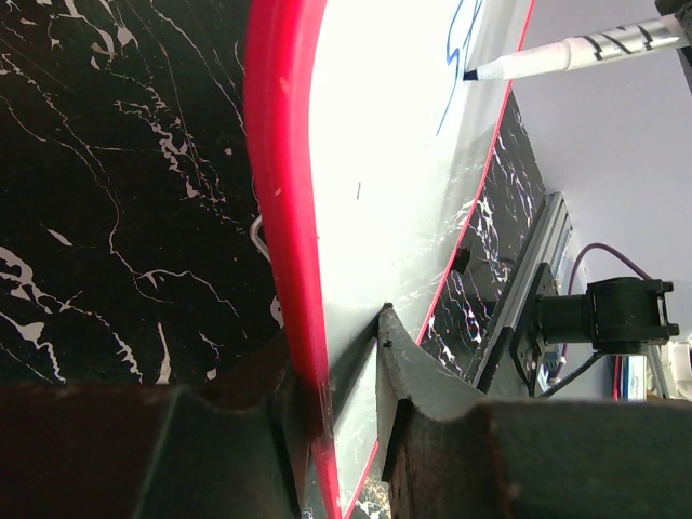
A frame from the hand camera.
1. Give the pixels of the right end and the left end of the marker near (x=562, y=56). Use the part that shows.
(x=689, y=27) and (x=463, y=76)
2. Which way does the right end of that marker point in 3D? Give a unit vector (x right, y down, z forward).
x=0.97, y=-0.13, z=-0.21
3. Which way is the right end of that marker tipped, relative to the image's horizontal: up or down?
Up
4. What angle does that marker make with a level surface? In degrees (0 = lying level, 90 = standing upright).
60 degrees
